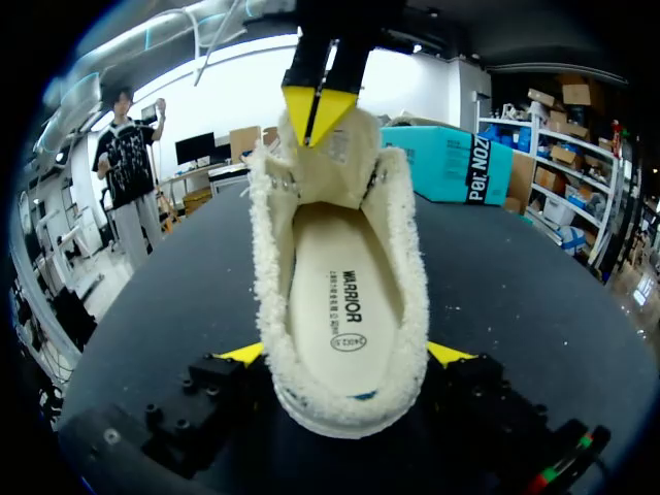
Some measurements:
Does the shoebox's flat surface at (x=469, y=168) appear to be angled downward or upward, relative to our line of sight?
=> Down
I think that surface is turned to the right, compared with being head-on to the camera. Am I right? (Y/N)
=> Y
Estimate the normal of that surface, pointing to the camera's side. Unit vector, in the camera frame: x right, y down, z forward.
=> [0.11, 0.49, -0.87]
